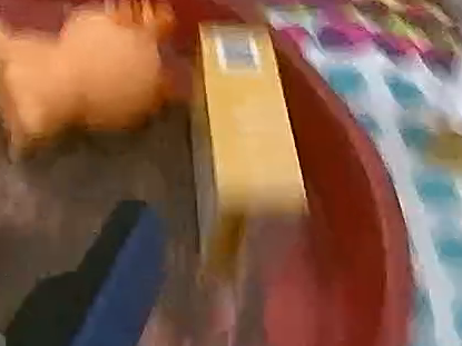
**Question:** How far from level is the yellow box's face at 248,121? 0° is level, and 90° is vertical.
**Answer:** 1 degree

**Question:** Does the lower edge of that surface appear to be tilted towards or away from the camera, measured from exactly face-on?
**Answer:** Towards the camera

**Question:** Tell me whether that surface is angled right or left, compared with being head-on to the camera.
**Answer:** Right

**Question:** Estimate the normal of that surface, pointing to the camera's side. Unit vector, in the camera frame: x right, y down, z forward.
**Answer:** x=0.15, y=-0.62, z=-0.77

